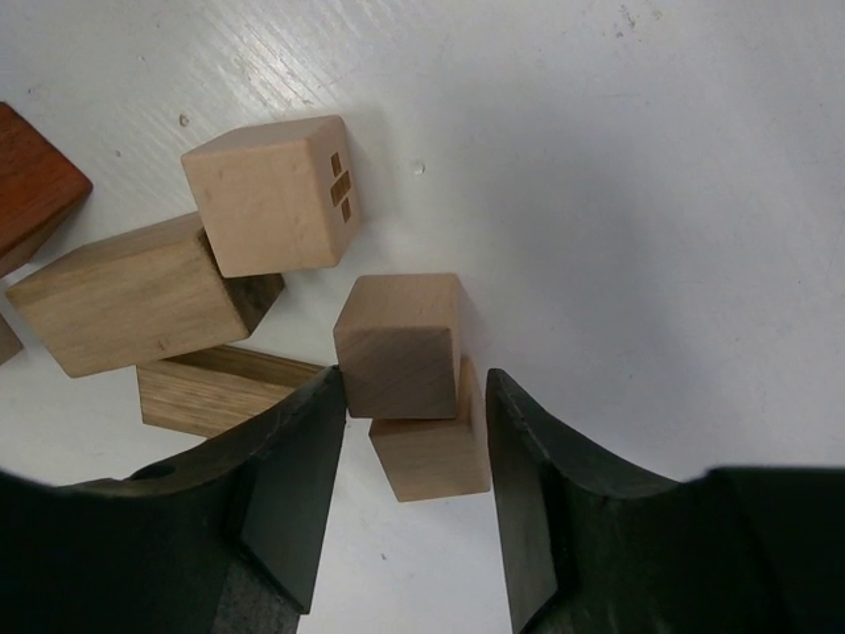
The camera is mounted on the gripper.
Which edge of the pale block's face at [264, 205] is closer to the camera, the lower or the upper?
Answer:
Upper.
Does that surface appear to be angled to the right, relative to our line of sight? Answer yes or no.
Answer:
No.
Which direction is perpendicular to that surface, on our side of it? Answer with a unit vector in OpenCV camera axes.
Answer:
[-0.10, 0.49, -0.87]
